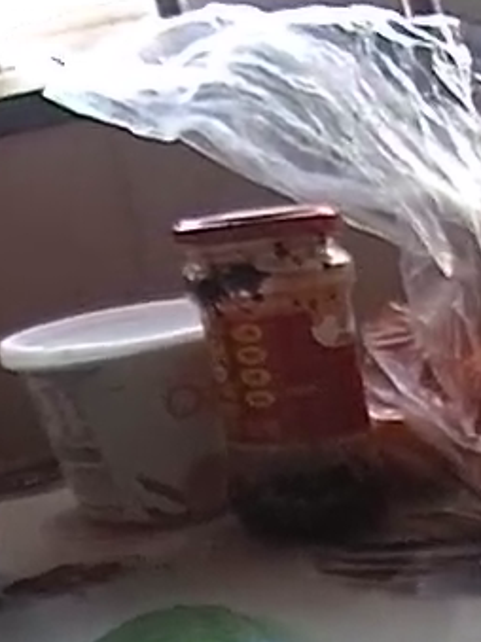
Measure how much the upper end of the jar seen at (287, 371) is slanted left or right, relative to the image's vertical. left by 8°
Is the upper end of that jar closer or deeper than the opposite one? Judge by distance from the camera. closer
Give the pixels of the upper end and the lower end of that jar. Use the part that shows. (262, 207) and (306, 537)
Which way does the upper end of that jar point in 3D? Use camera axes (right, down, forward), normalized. (-0.12, -0.98, -0.15)
